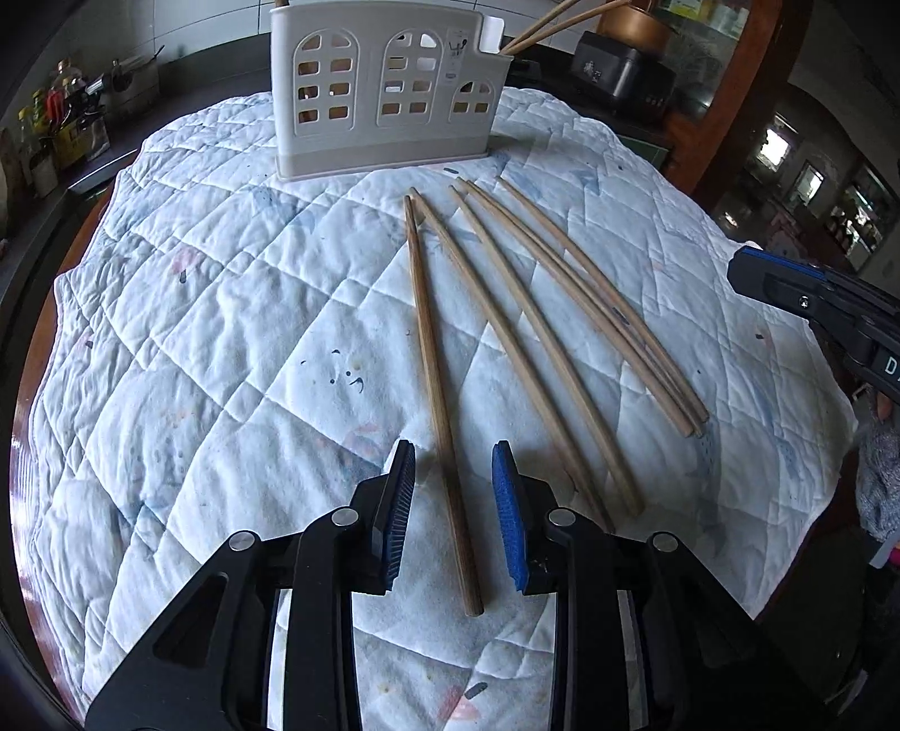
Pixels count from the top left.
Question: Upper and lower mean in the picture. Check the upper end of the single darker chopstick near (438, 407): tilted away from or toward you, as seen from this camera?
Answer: Away from me

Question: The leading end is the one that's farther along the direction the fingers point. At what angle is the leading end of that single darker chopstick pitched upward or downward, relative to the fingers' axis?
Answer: 45 degrees upward

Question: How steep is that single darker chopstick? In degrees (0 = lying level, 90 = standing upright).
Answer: 1 degree

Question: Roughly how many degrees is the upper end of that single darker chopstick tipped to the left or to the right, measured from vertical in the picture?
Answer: 9 degrees to the left

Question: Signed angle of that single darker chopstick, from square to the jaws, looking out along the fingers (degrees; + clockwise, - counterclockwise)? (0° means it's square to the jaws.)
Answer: -13

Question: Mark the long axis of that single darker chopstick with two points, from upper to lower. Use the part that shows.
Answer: (408, 195) and (475, 616)

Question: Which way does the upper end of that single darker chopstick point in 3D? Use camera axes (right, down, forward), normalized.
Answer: x=-0.16, y=-0.86, z=0.48

